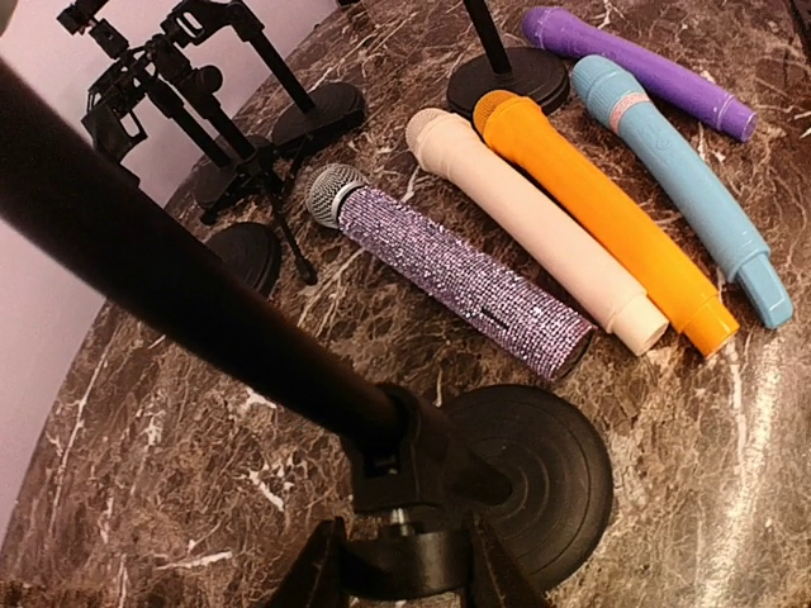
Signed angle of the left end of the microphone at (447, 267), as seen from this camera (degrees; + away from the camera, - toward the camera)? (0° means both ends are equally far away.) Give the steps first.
Ends: left (314, 179); right (577, 360)
Axis, right to left (right, down, forward): x=-0.65, y=-0.53, z=0.55
Result: 37
